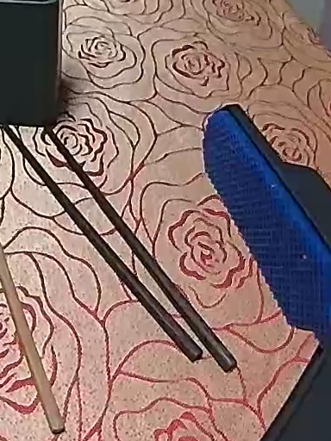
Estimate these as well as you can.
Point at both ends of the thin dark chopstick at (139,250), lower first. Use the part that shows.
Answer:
(234,368) and (45,127)
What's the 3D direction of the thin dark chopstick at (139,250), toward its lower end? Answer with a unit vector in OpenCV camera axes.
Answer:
(0.56, 0.66, -0.50)
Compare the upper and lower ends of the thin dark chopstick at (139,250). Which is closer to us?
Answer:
Lower.
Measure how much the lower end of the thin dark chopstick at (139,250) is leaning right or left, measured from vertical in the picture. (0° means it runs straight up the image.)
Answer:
38 degrees right.
